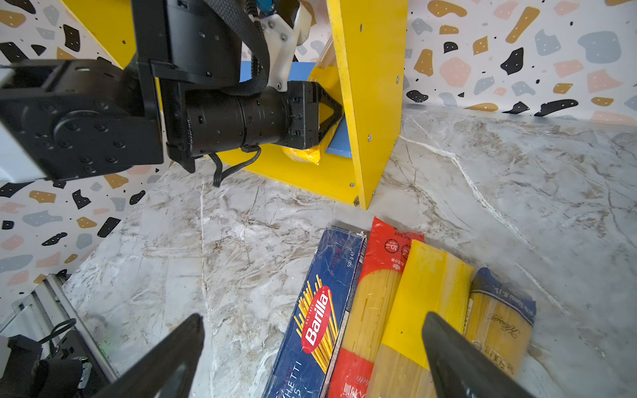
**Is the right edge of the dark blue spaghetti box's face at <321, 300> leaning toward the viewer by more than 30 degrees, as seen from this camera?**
no

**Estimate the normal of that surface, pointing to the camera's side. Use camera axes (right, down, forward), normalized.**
(-0.27, -0.51, -0.82)

